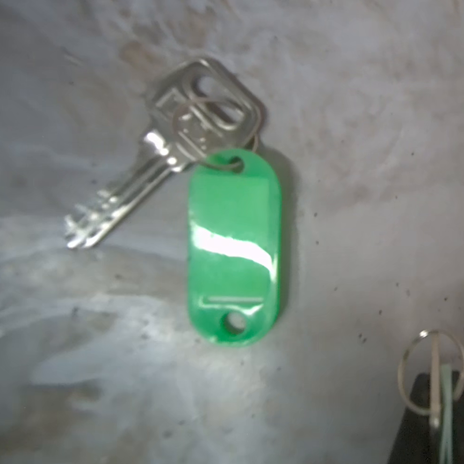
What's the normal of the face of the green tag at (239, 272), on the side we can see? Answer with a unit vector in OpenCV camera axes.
[-0.38, 0.15, -0.91]
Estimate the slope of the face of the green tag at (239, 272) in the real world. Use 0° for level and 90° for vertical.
6 degrees
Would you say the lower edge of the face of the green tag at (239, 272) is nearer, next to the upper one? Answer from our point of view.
no
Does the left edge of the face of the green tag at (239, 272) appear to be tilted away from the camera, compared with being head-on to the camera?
yes
